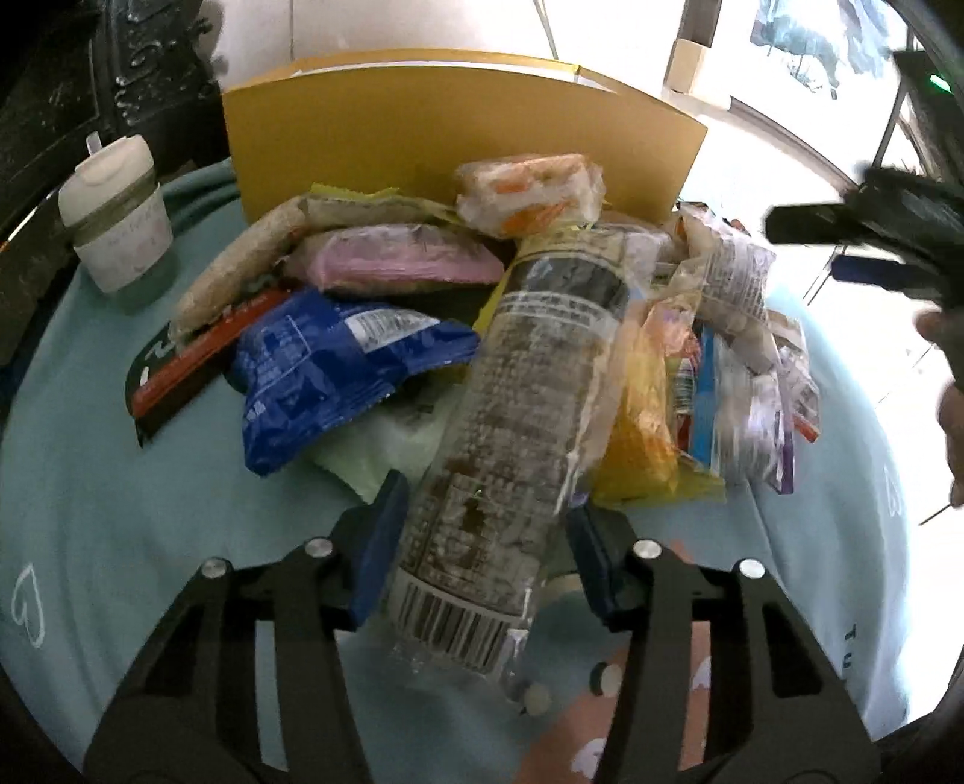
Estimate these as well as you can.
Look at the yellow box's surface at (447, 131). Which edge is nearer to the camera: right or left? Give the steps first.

Normal (right, down, forward): [0.21, 0.82, -0.53]
Result: left

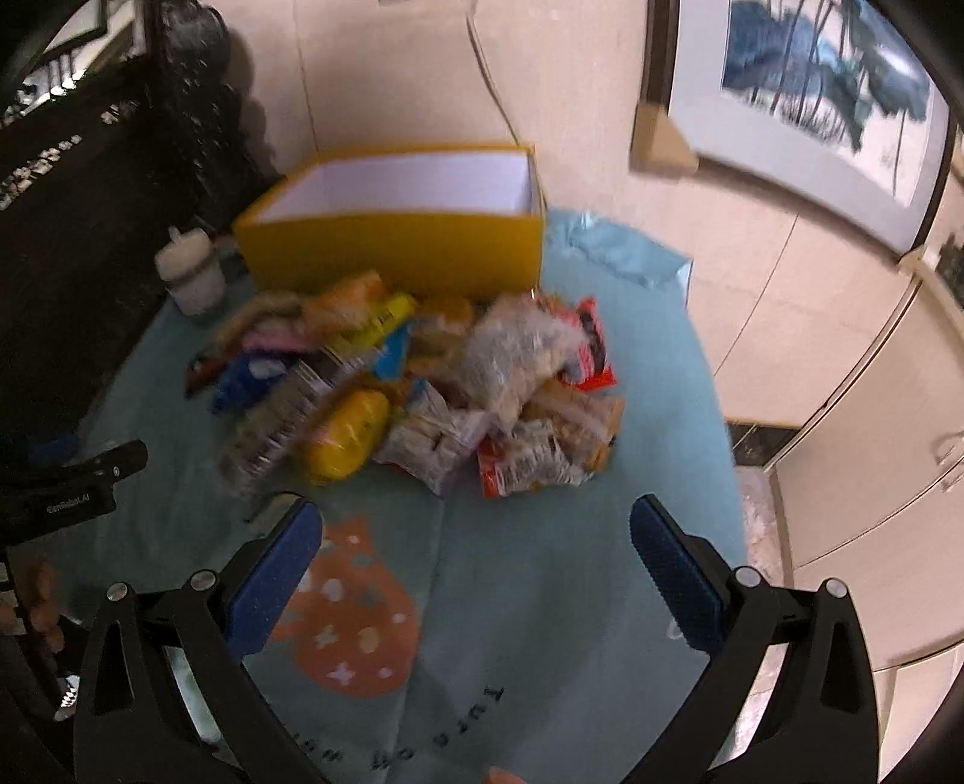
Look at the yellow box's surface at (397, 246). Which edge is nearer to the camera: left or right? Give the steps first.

Normal (right, down, forward): [-0.10, 0.81, -0.58]
Result: right

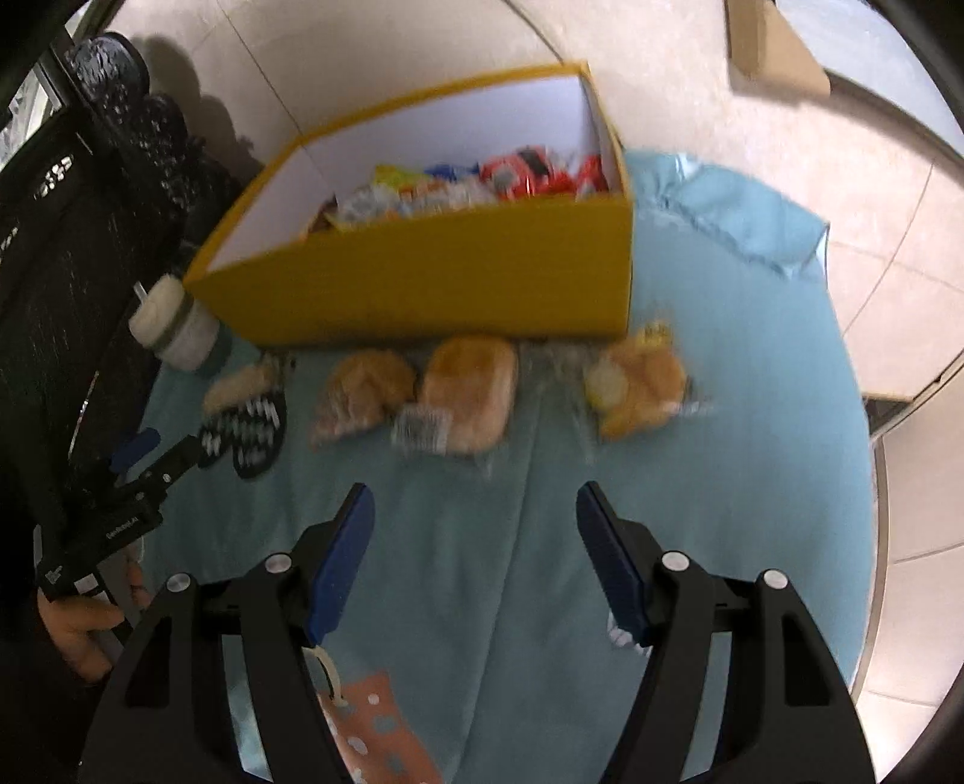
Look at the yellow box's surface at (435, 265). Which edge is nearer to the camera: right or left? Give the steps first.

Normal (right, down, forward): [-0.15, 0.91, -0.40]
Result: right

